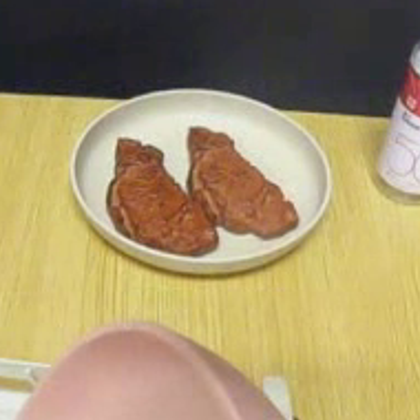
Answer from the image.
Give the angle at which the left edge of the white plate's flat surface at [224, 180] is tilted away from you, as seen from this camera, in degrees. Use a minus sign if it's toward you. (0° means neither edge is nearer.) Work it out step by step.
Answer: Normal (right, down, forward): (0.07, -0.65, -0.76)
Result: -7
